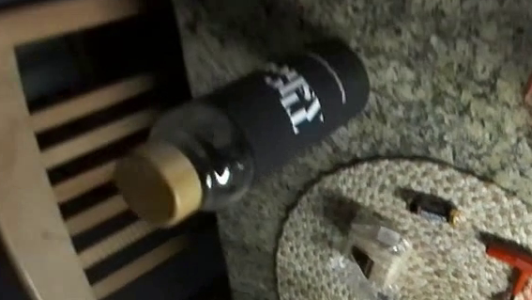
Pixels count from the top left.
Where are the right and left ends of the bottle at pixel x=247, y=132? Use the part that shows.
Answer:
x=359, y=59 and x=131, y=208
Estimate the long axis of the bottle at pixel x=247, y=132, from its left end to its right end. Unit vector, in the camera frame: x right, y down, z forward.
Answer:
(0.63, -0.46, 0.63)
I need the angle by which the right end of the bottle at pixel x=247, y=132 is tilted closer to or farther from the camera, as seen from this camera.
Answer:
40° farther
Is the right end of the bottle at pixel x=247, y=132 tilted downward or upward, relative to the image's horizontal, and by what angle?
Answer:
33° up
